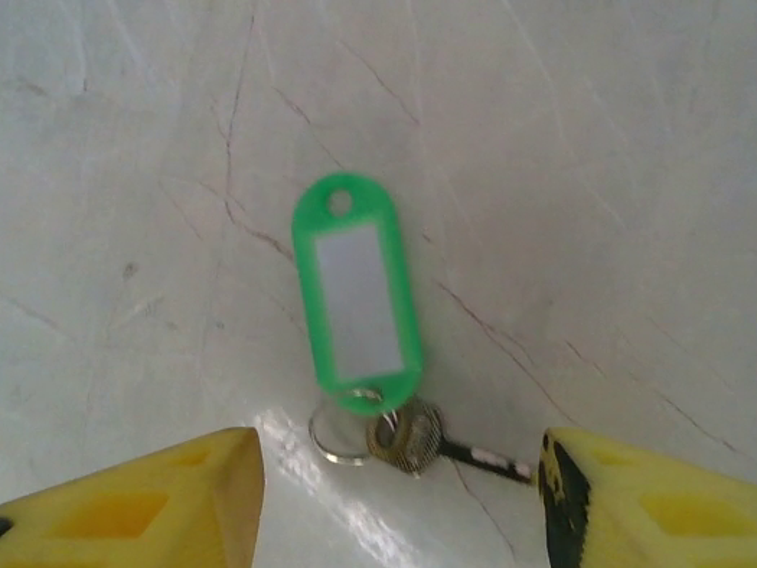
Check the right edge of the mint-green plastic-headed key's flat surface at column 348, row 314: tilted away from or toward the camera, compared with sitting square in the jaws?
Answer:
toward the camera
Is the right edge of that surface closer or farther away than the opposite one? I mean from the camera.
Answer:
closer
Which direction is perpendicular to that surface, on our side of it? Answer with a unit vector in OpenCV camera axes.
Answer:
(-0.24, -0.02, -0.97)
